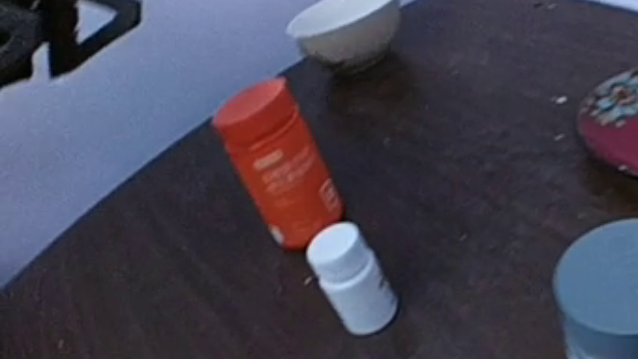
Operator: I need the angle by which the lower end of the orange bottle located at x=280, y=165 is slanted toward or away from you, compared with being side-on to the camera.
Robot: 26° away from me
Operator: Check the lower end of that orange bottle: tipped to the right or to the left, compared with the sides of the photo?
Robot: to the right
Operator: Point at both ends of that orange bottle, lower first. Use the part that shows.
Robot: x=316, y=240 and x=245, y=89
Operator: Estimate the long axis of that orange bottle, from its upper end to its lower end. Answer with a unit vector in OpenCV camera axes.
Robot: x=0.38, y=0.80, z=0.47
